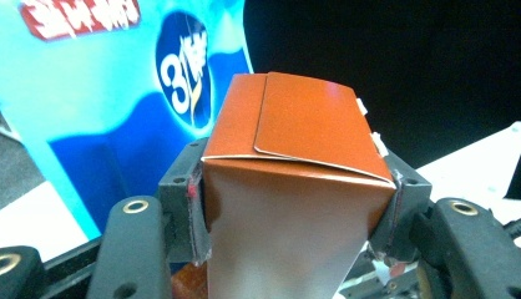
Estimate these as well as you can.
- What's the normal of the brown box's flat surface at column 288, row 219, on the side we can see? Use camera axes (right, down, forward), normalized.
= [-0.05, 0.53, -0.84]
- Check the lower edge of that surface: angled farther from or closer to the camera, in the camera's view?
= farther
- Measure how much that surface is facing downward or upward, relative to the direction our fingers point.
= down by 15 degrees
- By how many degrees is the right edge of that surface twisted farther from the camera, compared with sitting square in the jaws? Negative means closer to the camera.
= -3
